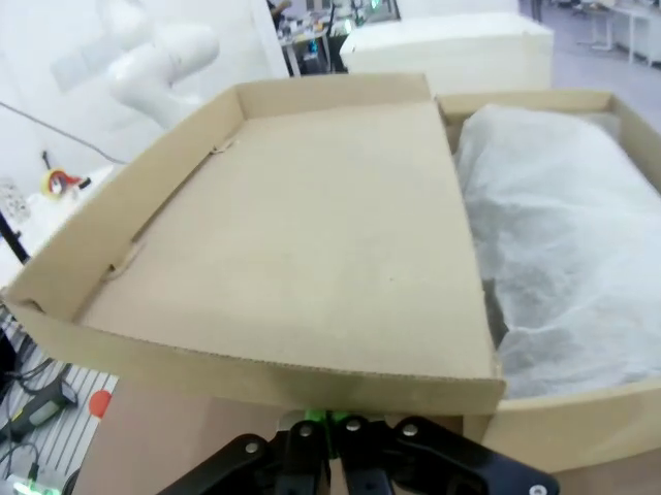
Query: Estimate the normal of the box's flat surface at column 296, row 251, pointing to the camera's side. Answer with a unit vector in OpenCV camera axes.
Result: (-0.13, -0.78, -0.61)
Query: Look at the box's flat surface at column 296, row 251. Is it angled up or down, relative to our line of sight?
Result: up
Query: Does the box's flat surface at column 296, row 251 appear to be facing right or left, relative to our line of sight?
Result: left
